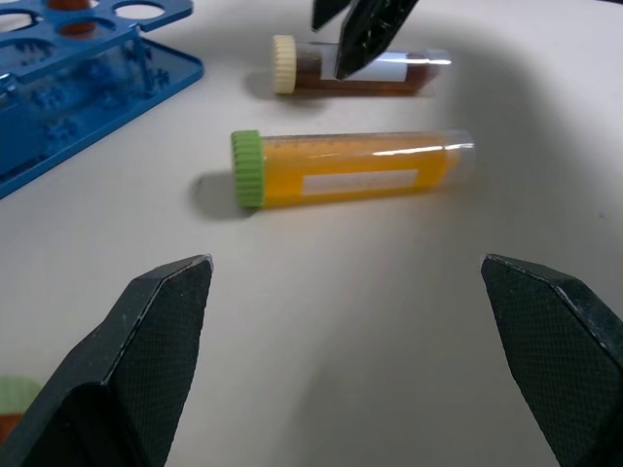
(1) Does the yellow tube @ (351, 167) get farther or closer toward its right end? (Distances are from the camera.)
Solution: Farther
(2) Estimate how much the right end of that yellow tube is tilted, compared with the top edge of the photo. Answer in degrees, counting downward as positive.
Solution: -4
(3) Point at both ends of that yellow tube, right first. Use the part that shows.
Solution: (474, 158) and (235, 175)
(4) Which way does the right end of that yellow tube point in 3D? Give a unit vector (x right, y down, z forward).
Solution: [0.96, -0.11, 0.27]
